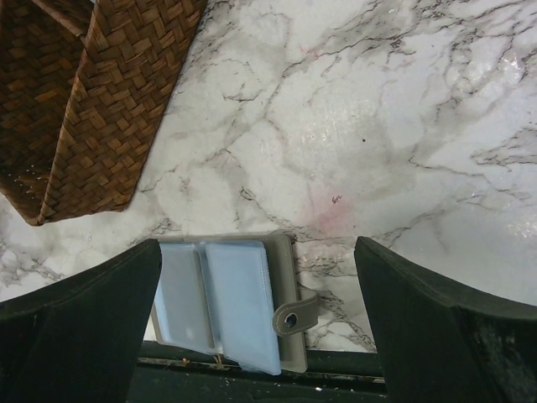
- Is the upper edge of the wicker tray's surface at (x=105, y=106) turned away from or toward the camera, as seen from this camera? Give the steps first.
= Normal (right, down, forward): (0.72, 0.62, -0.31)
Result: Toward
